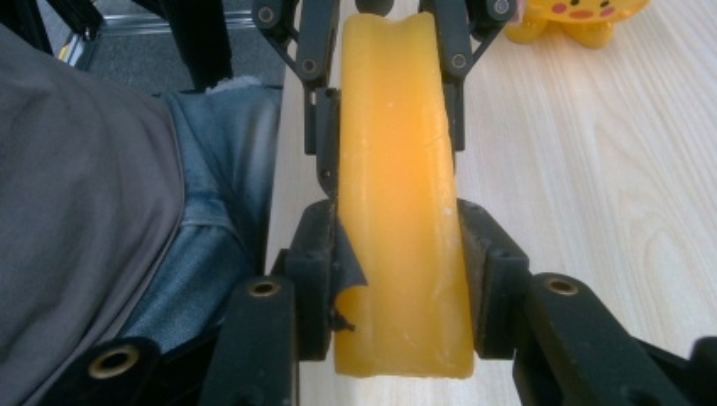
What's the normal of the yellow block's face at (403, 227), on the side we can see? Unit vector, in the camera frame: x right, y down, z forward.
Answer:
(-0.06, -0.41, -0.91)
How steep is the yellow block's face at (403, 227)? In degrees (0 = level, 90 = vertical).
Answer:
2 deg
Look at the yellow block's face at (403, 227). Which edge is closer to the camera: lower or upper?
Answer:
lower
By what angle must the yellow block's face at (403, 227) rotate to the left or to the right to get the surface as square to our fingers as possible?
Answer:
turn it 5 deg right
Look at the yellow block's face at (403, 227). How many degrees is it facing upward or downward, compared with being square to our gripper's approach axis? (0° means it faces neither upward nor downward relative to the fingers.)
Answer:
42 deg up
